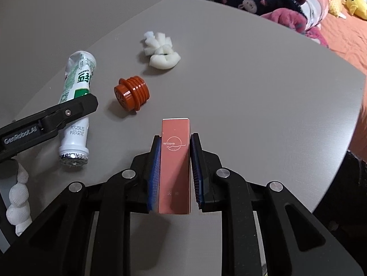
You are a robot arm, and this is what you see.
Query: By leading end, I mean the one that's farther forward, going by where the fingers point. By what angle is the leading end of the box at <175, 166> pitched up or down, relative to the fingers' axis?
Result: up by 43°
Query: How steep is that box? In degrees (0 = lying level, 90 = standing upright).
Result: 4°
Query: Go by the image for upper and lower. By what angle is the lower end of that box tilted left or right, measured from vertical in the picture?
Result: left by 1°
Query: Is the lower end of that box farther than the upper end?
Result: no
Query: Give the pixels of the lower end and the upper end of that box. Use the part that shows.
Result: <174, 214> and <176, 118>
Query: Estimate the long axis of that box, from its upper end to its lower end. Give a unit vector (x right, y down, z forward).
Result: x=0.00, y=0.95, z=-0.32
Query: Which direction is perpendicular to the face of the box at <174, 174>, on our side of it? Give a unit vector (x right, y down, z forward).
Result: x=-0.06, y=-0.31, z=-0.95
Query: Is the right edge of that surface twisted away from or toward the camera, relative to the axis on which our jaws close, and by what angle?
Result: toward by 6°
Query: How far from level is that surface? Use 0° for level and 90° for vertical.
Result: 11°
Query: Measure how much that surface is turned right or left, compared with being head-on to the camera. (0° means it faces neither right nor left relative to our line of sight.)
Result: left by 6°
